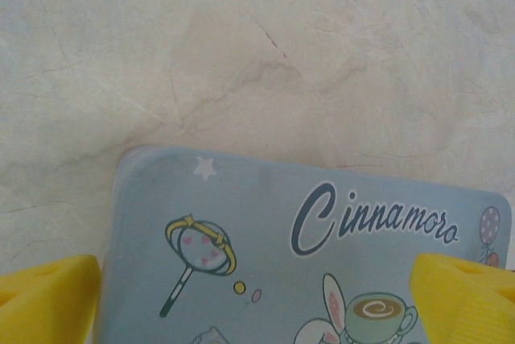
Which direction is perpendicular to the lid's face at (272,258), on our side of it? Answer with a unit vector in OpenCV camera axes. (0.45, 0.12, -0.89)
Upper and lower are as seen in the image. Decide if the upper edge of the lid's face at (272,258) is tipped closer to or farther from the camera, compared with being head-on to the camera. Closer to the camera.
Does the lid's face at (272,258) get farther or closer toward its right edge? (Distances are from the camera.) Farther.
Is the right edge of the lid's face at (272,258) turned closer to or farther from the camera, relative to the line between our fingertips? Farther from the camera.
